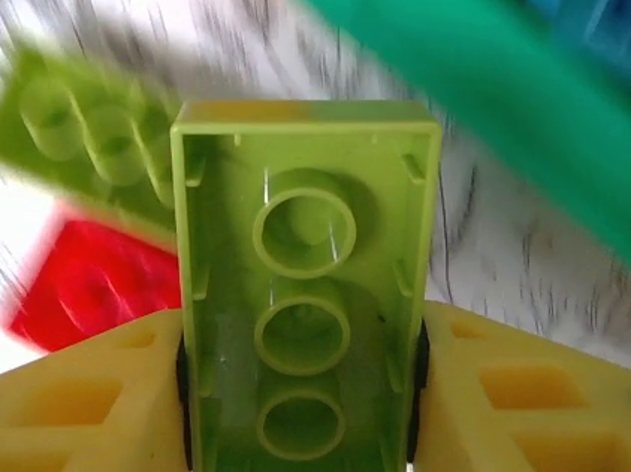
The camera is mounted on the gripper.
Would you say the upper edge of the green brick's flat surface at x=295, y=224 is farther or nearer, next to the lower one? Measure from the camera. nearer
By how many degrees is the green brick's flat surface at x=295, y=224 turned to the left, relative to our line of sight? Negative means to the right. -2
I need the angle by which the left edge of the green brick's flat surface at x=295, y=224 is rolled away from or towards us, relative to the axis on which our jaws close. towards by 2°
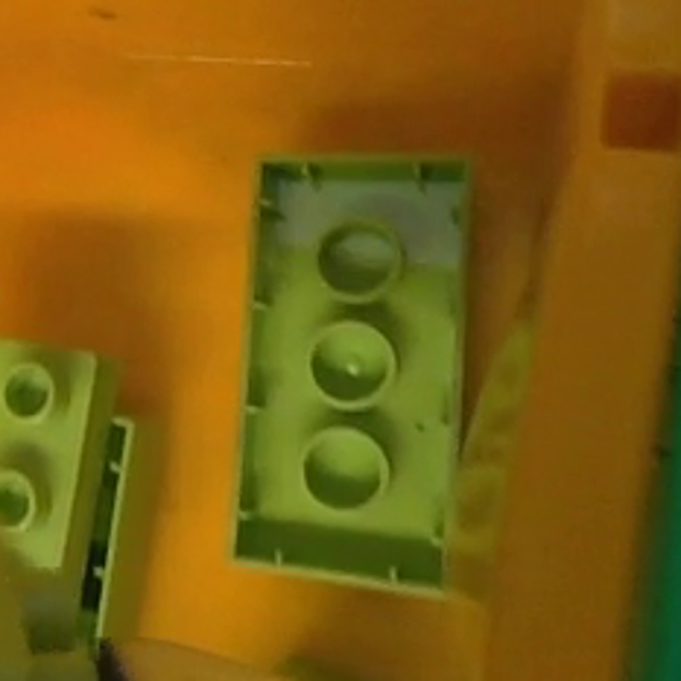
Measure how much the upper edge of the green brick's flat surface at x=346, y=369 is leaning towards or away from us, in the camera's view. away by 3°
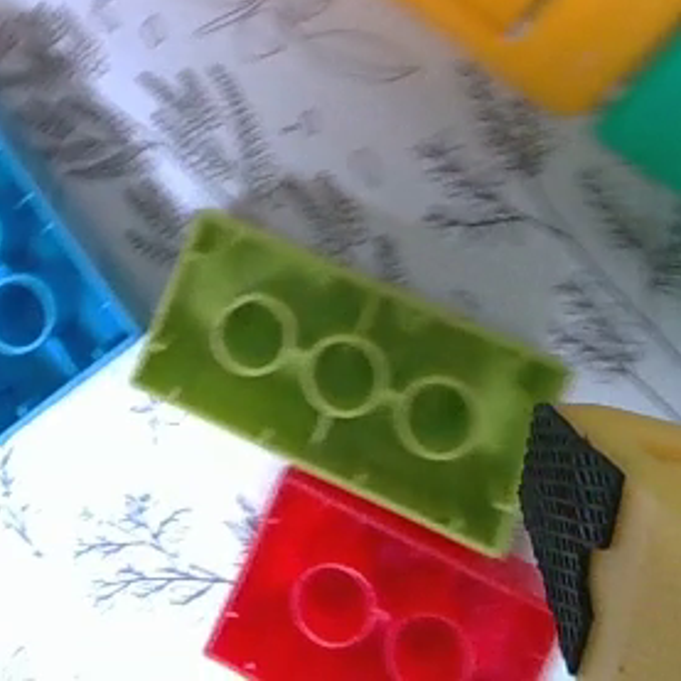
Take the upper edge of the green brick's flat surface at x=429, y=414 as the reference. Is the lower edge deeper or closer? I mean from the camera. deeper
